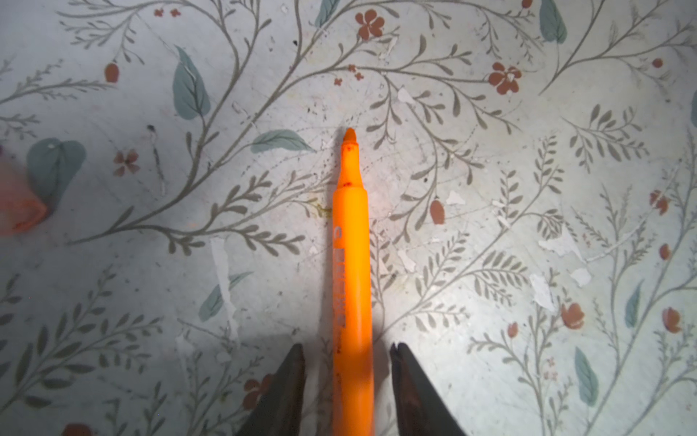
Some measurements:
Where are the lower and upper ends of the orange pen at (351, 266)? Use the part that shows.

(353, 435) and (349, 128)

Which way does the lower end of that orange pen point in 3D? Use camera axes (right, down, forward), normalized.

(0.01, 0.99, -0.16)

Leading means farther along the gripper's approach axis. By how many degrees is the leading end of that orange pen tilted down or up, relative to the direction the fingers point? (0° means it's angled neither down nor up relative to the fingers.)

54° up

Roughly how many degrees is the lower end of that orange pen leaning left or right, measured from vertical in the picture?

1° right

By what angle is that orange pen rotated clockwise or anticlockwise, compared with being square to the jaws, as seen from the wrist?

1° anticlockwise

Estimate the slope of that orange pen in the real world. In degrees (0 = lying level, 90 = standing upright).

1°

